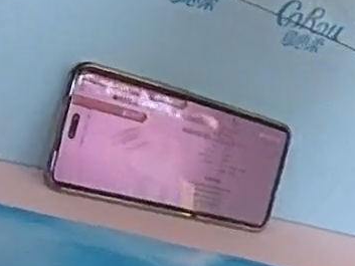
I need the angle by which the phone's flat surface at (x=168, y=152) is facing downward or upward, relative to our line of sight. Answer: Downward by 6 deg
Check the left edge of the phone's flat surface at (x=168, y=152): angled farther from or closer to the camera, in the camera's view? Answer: Closer to the camera
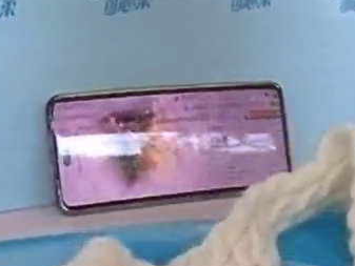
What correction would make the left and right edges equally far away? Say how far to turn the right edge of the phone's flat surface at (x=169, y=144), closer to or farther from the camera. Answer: Turn it closer to the camera by 19 deg
